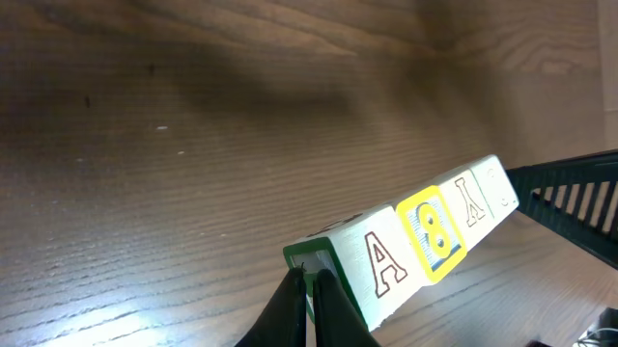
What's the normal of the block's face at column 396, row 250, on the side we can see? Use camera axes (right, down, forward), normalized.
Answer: x=0.54, y=-0.27, z=-0.80
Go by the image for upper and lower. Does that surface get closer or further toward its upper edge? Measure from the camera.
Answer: Further.
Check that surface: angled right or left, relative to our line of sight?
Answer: Right.
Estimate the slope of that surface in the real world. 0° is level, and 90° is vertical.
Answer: 15 degrees.
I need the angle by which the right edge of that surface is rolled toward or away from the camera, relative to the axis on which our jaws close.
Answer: 33 degrees away.
